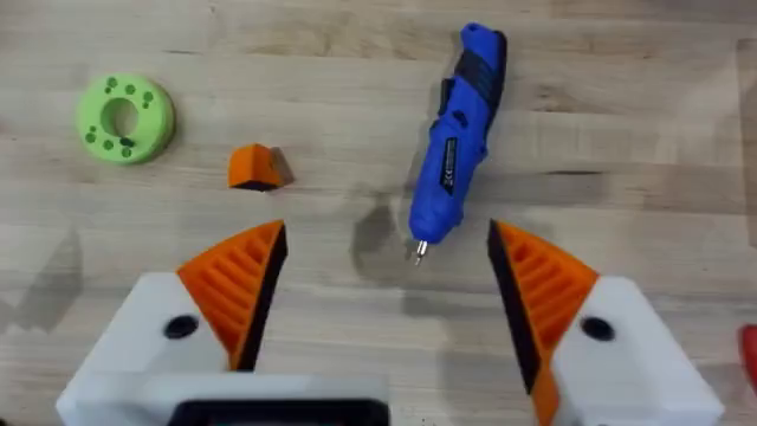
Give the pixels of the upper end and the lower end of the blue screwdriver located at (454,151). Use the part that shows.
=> (496,28) and (416,264)
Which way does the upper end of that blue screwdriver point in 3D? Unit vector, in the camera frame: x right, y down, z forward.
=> (0.32, -0.95, 0.01)
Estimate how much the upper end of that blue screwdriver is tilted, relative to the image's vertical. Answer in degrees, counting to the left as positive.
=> -19
